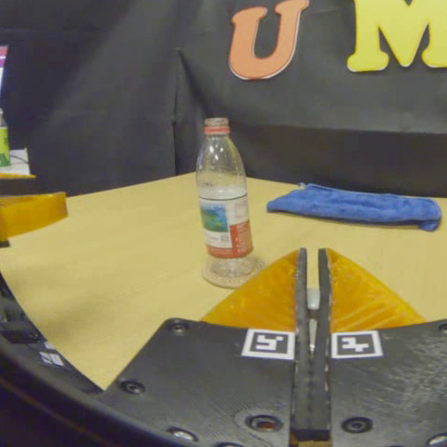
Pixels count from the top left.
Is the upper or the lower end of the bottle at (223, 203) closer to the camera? The upper end
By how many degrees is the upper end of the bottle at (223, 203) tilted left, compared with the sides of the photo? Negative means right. 7
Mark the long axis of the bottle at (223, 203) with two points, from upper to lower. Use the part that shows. (216, 117) and (237, 287)
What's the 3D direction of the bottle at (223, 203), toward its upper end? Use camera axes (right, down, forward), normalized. x=-0.10, y=-0.95, z=-0.29
